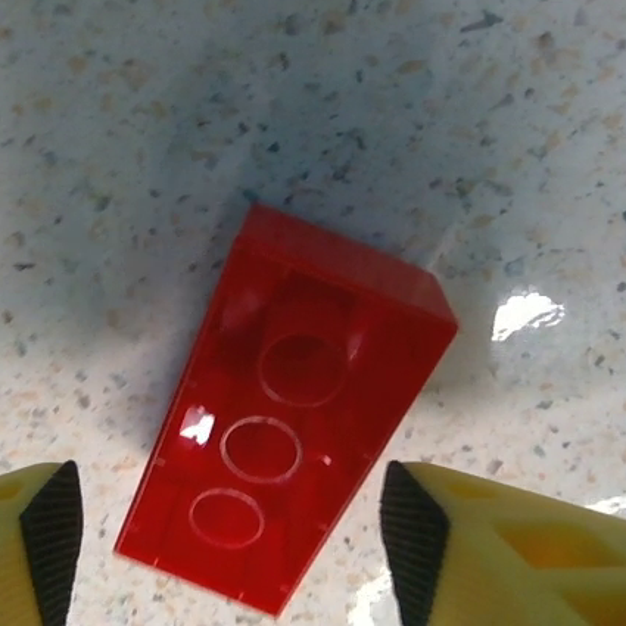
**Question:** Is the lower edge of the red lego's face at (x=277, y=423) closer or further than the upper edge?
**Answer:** further

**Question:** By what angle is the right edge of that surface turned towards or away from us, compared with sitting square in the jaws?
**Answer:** towards us by 12°

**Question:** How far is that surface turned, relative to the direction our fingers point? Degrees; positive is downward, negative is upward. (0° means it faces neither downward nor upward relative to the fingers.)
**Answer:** -5

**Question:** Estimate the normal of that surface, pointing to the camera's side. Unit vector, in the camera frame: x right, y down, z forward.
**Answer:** x=-0.07, y=0.41, z=-0.91

